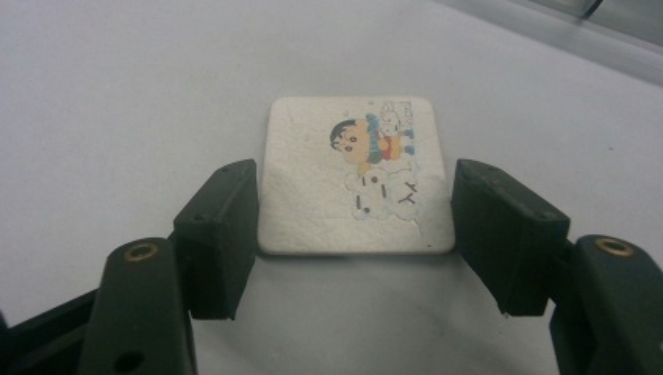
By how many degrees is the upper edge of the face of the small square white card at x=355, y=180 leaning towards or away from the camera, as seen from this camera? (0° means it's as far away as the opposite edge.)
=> Away from the camera by 27°.
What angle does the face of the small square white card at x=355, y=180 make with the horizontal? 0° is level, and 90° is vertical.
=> 1°.
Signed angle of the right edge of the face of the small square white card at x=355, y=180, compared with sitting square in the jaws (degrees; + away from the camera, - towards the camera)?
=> -1
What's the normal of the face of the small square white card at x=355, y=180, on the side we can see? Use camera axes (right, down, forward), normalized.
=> [0.00, -0.43, -0.90]
